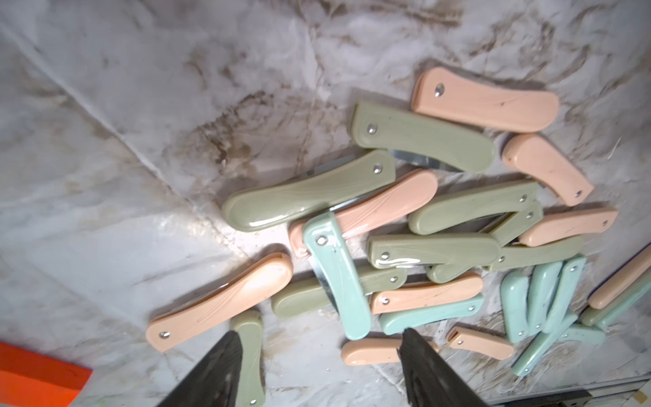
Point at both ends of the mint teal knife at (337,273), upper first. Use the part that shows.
(314,217) and (363,337)
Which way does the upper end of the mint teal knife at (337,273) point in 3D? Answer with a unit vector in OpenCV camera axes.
(-0.34, -0.84, -0.41)
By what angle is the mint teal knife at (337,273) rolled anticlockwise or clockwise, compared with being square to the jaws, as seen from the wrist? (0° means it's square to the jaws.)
anticlockwise by 20°
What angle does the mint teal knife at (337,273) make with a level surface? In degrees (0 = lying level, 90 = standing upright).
2°
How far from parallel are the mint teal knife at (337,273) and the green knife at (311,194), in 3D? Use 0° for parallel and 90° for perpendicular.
83°
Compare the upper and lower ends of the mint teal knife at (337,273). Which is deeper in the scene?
the lower end
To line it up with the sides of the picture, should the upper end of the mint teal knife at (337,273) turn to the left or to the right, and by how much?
turn it to the right by 23°
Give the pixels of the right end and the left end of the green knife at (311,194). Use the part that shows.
(395,165) and (225,223)
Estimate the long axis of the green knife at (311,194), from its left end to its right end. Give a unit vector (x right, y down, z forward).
(0.94, -0.31, 0.15)
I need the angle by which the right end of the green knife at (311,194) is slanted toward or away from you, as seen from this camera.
away from me by 7°
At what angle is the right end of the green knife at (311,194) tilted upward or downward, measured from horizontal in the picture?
upward by 19°
